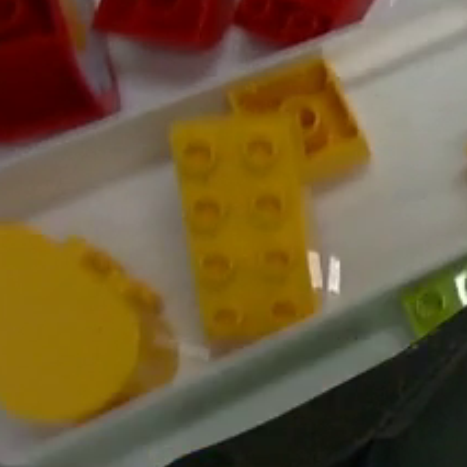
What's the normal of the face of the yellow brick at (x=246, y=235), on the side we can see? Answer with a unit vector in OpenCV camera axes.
x=-0.18, y=0.21, z=-0.96
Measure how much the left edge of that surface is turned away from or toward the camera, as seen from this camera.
Away by 10°
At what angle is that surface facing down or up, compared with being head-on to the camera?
Down by 13°
